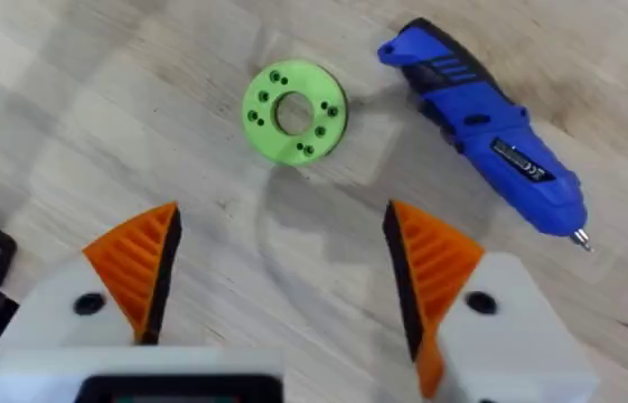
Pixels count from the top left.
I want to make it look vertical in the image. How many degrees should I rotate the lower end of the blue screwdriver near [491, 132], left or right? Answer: Turn it left by 38°
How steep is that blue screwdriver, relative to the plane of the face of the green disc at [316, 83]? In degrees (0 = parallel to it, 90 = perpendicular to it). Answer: 2°
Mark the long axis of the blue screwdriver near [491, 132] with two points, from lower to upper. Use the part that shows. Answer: [585, 253] and [407, 23]
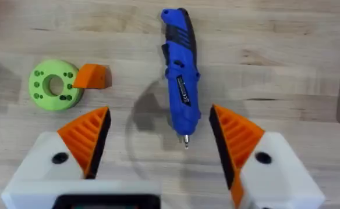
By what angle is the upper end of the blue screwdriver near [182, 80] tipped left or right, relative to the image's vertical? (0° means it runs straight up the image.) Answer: Left by 4°
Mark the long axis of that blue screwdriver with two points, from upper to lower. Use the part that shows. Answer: [177, 7] and [187, 148]
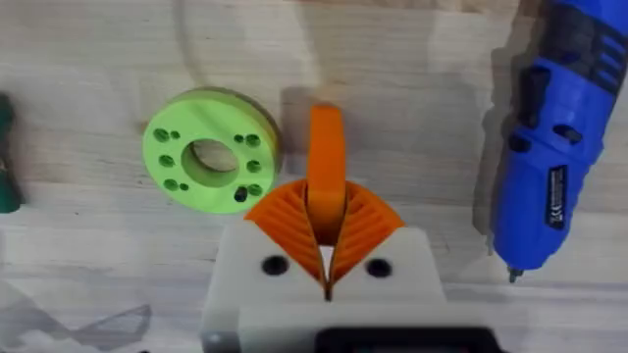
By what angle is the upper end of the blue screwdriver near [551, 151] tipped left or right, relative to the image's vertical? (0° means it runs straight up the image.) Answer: Right by 18°
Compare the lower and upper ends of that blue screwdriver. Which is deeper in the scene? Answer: Lower
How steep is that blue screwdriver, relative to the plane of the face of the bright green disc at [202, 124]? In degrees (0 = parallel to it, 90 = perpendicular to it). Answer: 2°
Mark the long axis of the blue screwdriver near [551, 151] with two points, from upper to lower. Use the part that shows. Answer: [599, 0] and [509, 281]
